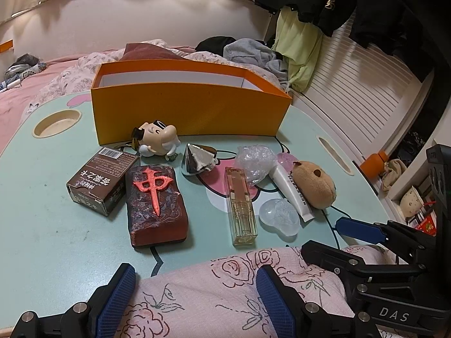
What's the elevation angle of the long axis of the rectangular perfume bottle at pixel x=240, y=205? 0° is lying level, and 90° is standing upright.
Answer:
3°.
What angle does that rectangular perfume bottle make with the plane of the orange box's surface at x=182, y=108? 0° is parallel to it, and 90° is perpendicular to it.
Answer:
74°.
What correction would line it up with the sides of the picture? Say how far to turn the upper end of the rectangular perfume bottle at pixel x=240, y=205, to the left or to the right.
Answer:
Turn it 9° right.
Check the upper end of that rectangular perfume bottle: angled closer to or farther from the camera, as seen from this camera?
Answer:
Farther.
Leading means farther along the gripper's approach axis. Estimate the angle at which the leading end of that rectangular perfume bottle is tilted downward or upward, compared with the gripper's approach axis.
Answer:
43° up.
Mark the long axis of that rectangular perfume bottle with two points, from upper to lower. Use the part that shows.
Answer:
x=233, y=166 and x=246, y=244
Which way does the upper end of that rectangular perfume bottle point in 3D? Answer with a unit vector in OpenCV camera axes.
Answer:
[-0.10, -0.70, 0.71]
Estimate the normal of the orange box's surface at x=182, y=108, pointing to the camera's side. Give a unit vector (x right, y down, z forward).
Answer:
[0.37, 0.69, -0.62]
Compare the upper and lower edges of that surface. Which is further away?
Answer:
Lower.
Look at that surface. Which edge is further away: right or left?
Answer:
Right.
